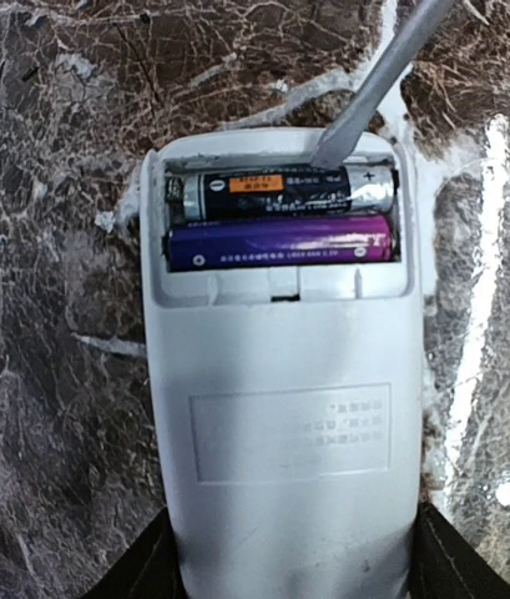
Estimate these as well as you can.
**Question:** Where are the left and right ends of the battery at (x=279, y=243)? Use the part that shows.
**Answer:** (x=166, y=249) and (x=393, y=239)

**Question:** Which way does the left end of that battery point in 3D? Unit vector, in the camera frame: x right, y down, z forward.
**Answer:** x=-1.00, y=0.05, z=0.02

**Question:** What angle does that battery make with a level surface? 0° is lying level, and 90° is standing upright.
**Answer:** 10 deg

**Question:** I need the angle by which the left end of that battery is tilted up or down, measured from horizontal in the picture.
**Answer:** down by 3 deg

